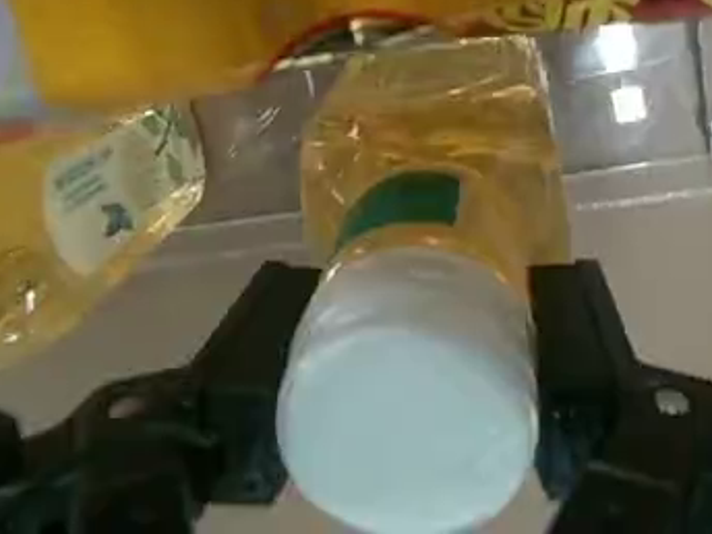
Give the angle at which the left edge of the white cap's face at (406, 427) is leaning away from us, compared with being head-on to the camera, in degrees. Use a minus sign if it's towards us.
6

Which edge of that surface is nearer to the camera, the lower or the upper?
upper

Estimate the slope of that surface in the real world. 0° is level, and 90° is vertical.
2 degrees

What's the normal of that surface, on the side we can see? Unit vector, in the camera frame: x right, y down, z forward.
[-0.14, 0.43, -0.89]

